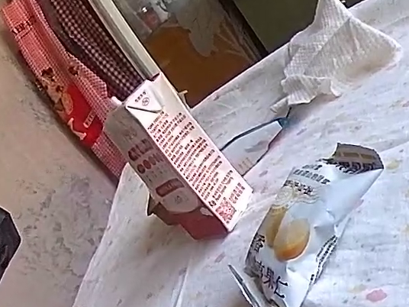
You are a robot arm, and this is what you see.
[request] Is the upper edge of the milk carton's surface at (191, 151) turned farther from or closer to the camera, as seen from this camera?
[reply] Farther
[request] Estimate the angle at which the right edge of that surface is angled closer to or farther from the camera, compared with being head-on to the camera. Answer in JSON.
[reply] {"direction": "farther", "degrees": 30}
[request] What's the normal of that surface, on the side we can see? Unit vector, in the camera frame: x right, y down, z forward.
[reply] (0.51, -0.17, -0.84)
